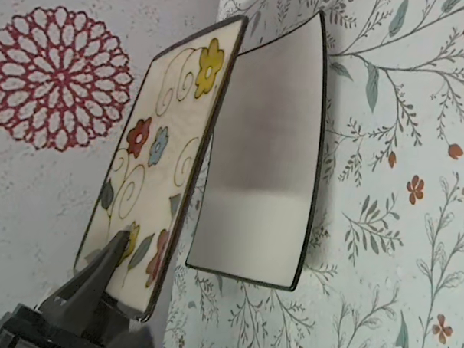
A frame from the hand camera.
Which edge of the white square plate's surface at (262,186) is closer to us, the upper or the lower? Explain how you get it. Normal (right, down, forward): (-0.86, -0.16, -0.48)
Result: lower
